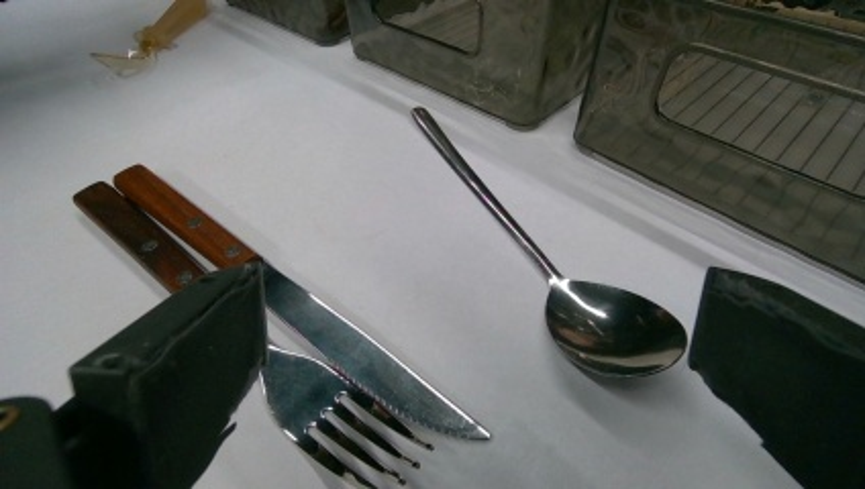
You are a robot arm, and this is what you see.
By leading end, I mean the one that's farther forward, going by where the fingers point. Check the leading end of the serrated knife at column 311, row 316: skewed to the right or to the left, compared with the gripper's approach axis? To the left
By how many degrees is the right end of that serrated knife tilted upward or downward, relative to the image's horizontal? Downward by 38 degrees
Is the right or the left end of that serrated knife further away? The left end
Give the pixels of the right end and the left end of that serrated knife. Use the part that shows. column 481, row 450 and column 124, row 167
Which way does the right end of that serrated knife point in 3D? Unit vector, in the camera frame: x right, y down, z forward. x=0.79, y=0.48, z=-0.38
